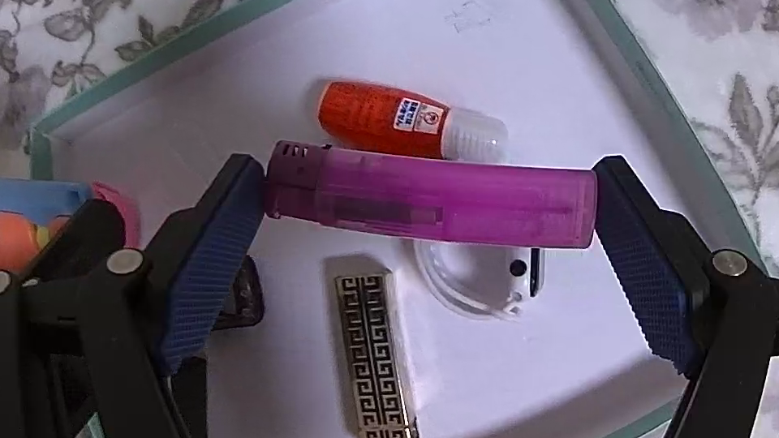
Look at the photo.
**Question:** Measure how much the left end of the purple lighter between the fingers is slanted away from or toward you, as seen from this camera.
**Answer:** 6 degrees away

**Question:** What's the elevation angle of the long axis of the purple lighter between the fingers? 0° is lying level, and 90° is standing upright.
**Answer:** 3 degrees

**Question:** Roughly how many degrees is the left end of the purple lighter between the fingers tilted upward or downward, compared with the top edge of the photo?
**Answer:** 7 degrees up

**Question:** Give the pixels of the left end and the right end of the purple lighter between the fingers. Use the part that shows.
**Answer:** (x=266, y=176) and (x=595, y=214)

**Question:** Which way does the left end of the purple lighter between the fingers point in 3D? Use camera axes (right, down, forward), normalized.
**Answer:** x=-0.98, y=-0.14, z=0.17

